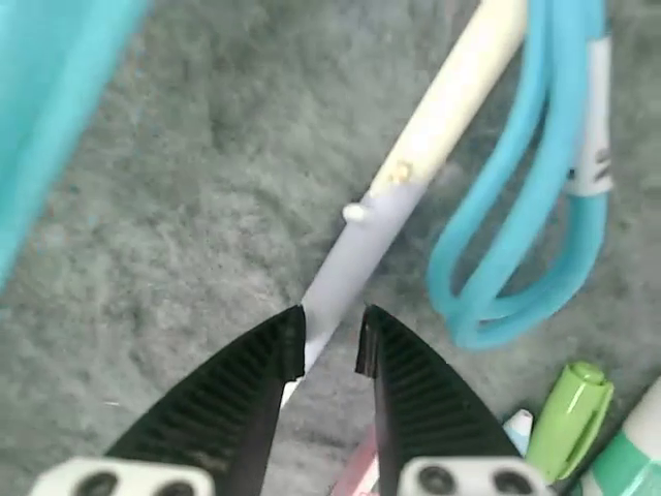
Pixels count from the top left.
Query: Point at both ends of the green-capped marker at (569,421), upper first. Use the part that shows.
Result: (596,366) and (541,477)
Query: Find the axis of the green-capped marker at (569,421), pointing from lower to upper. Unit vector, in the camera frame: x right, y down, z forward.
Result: [0.23, -0.91, -0.33]
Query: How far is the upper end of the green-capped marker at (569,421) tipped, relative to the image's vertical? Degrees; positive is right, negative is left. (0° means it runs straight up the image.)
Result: 27
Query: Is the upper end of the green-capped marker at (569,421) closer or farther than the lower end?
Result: Closer.
